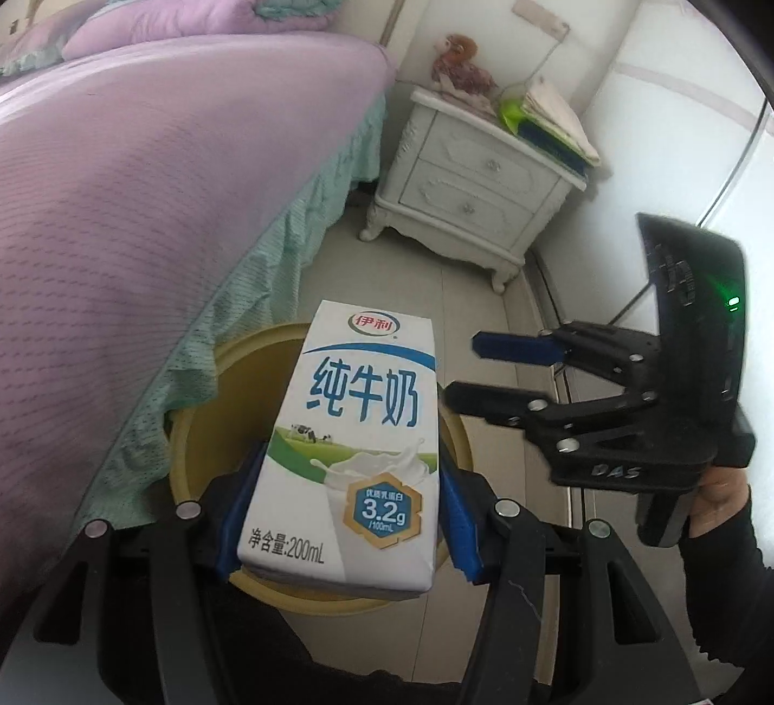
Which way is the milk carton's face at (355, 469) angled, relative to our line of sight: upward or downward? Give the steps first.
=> Normal (right, down, forward): (0.19, -0.72, -0.67)
Result: up
